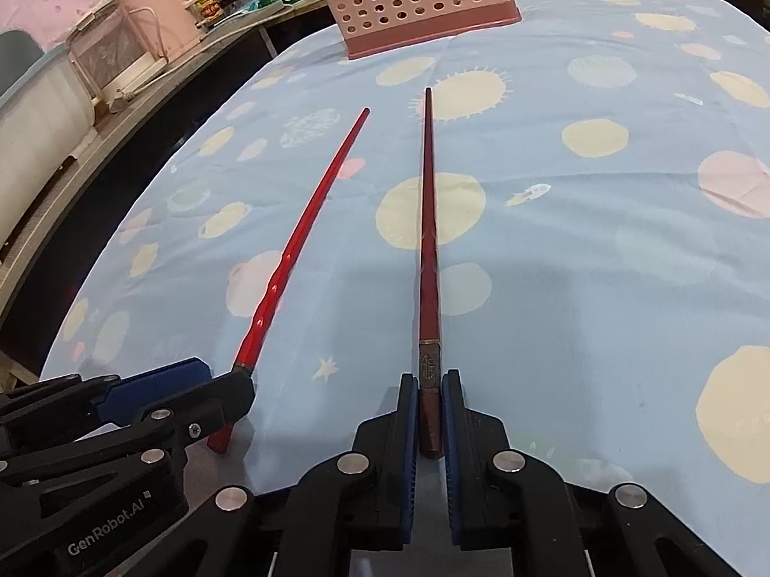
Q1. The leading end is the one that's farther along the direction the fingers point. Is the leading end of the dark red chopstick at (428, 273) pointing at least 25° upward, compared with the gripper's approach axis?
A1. Yes.

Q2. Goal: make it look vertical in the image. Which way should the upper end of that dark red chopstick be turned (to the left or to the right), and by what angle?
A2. 0°.

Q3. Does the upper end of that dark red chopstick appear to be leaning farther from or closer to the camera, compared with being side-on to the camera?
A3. Farther.

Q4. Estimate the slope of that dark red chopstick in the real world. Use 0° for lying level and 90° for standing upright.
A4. 2°.

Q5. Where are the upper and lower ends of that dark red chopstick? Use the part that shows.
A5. (428, 87) and (429, 458)

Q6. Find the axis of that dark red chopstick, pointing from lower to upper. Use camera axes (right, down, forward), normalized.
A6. (0.07, -0.79, 0.61)

